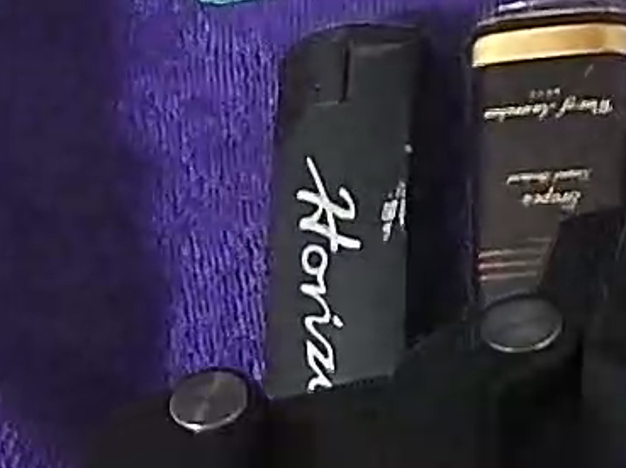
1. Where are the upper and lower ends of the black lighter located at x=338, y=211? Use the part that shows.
x=350, y=16 and x=337, y=405
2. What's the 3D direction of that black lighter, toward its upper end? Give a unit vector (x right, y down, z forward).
(0.07, -0.97, 0.23)
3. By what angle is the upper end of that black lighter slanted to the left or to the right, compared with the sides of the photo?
to the right by 2°
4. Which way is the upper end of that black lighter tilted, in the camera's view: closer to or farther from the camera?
farther from the camera
